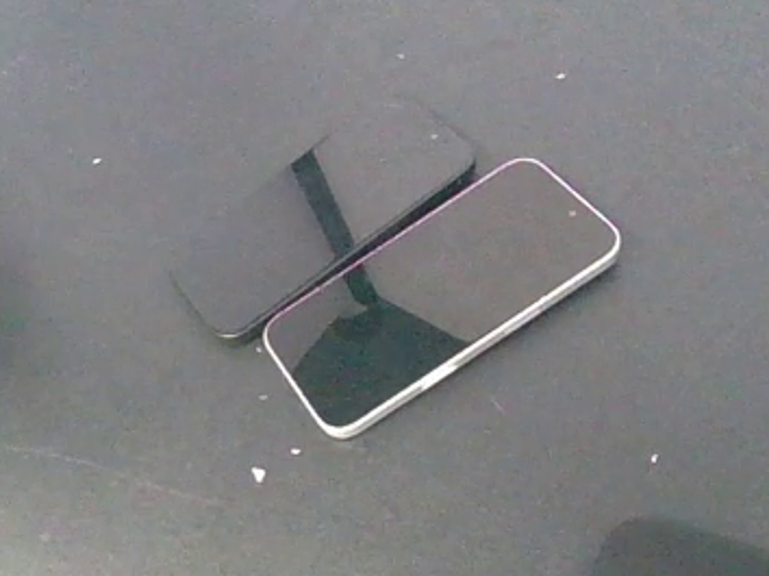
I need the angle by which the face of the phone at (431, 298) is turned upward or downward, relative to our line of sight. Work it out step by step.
Normal (right, down, forward): x=-0.21, y=-0.58, z=-0.78
Result: 36 deg up

